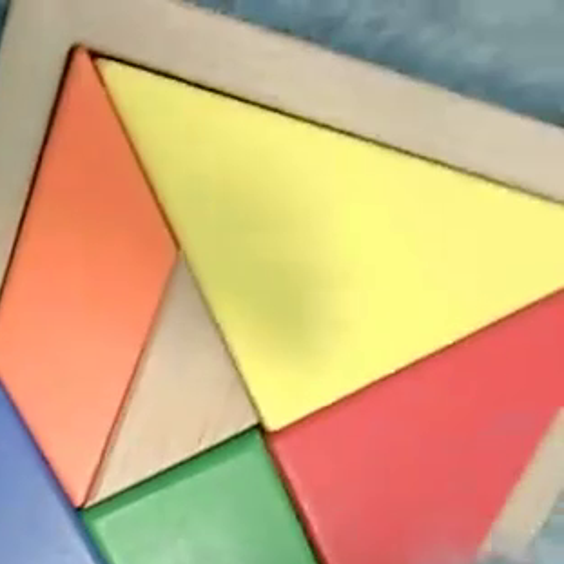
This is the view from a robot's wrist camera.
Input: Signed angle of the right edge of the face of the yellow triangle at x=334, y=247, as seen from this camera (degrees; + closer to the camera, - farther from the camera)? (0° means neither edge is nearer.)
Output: -24
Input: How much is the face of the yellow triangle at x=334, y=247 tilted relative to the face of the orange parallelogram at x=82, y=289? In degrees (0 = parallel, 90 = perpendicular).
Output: 1°
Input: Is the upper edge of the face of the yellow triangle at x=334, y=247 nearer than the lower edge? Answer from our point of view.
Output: Yes
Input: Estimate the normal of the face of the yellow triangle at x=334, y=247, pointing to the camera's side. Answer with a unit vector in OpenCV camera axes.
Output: x=0.35, y=0.18, z=-0.92
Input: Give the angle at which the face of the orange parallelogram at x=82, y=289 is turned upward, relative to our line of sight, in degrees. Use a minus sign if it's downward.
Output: -11
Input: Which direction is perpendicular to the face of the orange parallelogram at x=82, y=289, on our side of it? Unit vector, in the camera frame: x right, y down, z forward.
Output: x=0.34, y=0.19, z=-0.92
